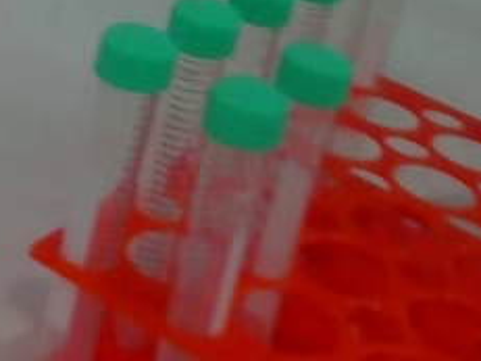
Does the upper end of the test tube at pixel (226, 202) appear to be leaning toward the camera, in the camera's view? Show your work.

Ends: upper (256, 78); lower (195, 333)
Axis, lower to upper (right, down, forward): (0.21, -0.83, -0.52)
Result: Yep.

